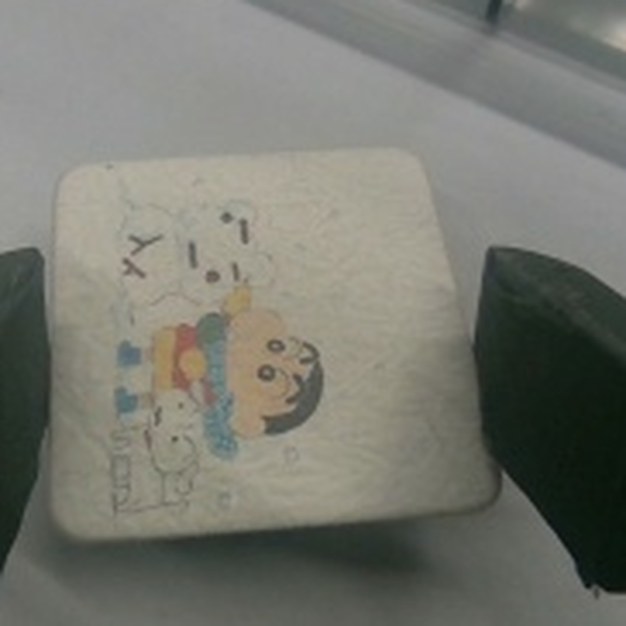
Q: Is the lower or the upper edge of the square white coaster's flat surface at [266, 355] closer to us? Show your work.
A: Normal (right, down, forward): (0.13, -0.41, -0.90)
Result: the lower edge
